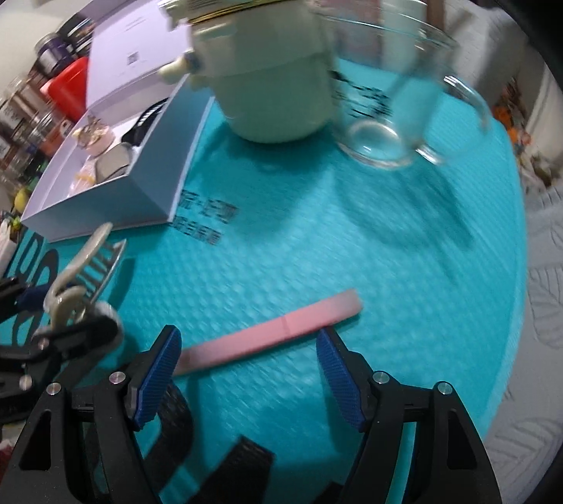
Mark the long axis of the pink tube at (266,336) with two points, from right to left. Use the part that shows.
(359,298) and (171,365)
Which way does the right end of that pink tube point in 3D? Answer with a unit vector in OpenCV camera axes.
x=0.93, y=-0.38, z=0.02
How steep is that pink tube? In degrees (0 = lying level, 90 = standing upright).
0 degrees
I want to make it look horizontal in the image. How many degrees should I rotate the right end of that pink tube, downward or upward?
turn it down by 19 degrees
